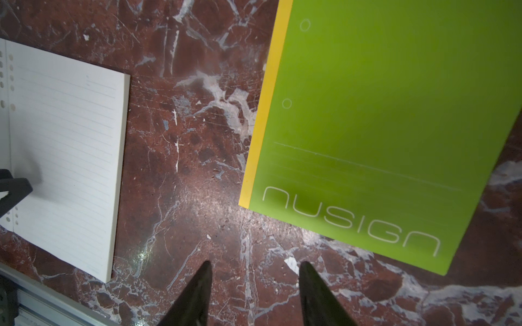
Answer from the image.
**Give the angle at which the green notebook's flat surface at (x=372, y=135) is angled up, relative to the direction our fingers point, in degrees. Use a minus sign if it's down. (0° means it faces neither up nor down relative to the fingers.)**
18

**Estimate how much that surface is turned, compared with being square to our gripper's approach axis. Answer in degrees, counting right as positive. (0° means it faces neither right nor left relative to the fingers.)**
-13

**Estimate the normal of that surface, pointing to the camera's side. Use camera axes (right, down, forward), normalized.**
x=-0.19, y=0.13, z=-0.97

